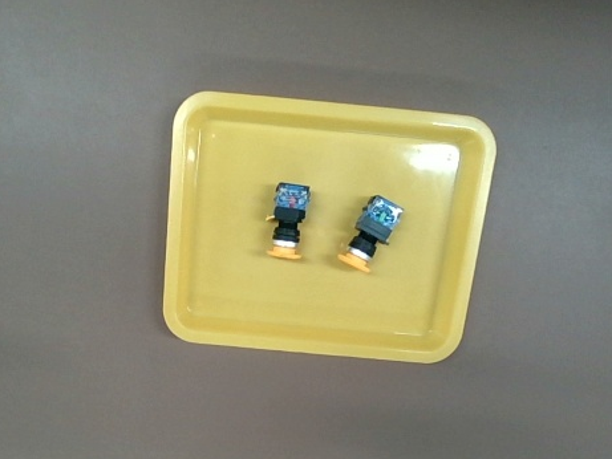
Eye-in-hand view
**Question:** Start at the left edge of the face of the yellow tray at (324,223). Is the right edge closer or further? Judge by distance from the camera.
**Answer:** further

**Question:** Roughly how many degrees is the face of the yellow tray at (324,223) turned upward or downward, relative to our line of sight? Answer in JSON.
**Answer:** {"direction": "down", "degrees": 3}

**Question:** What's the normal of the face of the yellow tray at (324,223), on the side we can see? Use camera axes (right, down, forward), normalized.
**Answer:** x=0.11, y=0.06, z=-0.99

